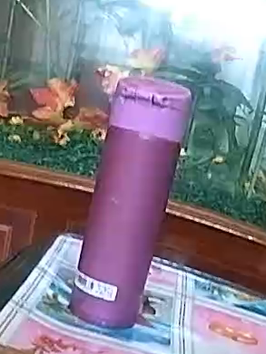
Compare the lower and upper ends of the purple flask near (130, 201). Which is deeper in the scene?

Lower

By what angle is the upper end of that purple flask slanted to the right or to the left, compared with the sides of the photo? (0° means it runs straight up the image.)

13 degrees right

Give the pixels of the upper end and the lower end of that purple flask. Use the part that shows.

(156, 78) and (99, 326)

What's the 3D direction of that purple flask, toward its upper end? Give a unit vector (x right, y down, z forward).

x=0.23, y=-0.97, z=-0.12

